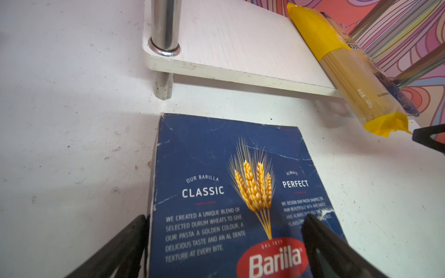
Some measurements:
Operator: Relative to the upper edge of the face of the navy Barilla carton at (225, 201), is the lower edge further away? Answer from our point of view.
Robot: no
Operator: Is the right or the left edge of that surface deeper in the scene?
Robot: right
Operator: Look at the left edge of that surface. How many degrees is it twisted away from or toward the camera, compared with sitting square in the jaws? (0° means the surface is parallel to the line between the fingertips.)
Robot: 18° toward
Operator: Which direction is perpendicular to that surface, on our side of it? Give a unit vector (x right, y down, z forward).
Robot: [0.31, -0.54, -0.78]
